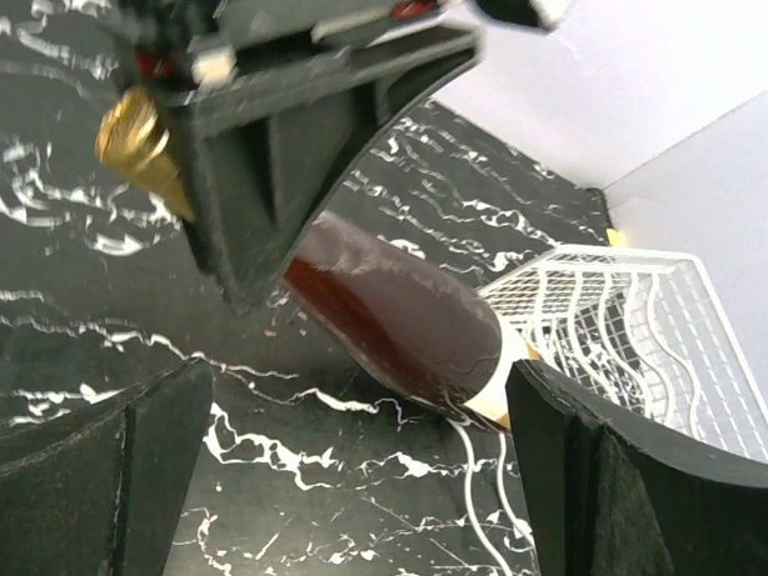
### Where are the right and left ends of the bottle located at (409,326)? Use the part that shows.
(522,412) and (298,241)

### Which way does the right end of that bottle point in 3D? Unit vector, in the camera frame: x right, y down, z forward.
[0.68, 0.54, 0.49]

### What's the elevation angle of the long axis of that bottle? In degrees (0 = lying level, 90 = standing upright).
9°

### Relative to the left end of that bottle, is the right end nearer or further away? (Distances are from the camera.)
further away

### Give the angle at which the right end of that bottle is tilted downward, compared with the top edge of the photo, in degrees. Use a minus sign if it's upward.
37

